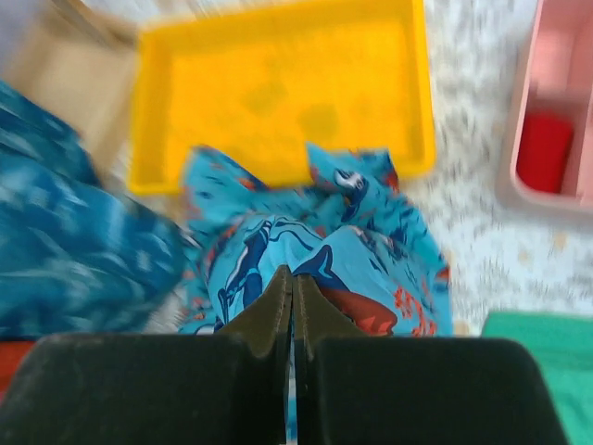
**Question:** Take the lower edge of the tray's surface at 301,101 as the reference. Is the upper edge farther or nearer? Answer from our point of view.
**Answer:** Farther.

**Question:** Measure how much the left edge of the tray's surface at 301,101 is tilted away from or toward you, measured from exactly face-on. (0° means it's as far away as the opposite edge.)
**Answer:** Away by 14°.

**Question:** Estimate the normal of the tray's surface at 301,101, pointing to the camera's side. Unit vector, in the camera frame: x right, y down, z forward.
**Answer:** x=-0.23, y=-0.18, z=-0.96

